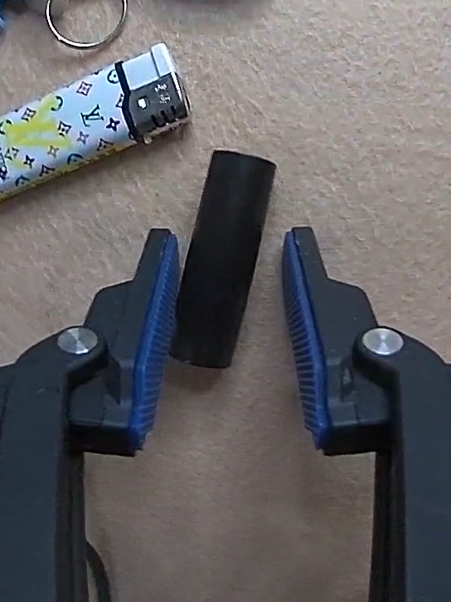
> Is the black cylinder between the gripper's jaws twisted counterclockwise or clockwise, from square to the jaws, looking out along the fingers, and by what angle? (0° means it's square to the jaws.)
CW by 13°
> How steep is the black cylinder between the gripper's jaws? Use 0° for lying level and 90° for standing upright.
3°
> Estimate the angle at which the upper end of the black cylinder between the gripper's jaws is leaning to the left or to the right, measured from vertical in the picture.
right by 12°
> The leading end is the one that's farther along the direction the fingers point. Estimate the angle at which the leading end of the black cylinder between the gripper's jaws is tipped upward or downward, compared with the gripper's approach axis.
up by 63°
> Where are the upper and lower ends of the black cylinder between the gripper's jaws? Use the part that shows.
[241, 152] and [197, 366]
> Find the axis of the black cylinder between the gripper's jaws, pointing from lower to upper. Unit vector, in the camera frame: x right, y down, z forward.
[0.20, -0.97, -0.14]
